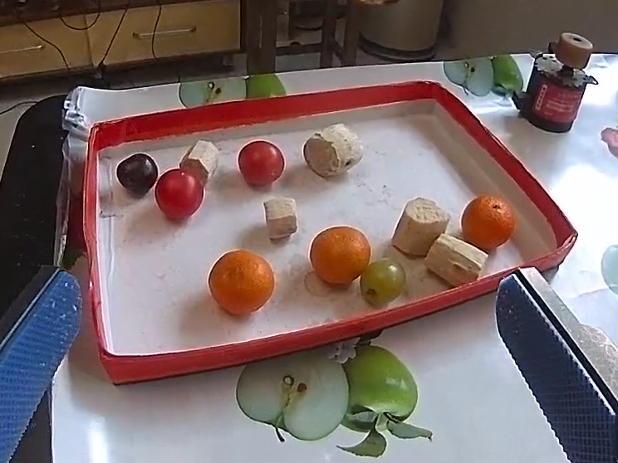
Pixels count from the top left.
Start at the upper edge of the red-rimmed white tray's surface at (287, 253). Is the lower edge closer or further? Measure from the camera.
closer
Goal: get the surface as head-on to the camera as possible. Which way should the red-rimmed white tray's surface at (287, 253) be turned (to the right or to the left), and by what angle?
turn it to the left by 4 degrees
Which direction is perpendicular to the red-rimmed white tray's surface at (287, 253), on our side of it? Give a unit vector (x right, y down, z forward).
x=0.08, y=-0.67, z=-0.73
